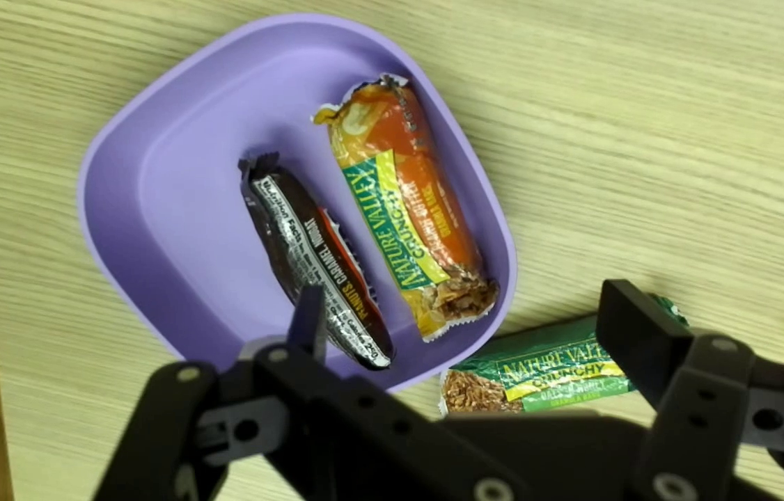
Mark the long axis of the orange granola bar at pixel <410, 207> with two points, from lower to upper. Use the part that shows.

<464, 326> and <355, 86>

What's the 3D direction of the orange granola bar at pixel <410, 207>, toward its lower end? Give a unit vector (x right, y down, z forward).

x=0.40, y=0.83, z=0.39

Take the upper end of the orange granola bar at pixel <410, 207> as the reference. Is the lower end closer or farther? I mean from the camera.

farther

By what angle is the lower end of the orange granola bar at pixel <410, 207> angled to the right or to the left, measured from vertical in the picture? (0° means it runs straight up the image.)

to the right by 24 deg

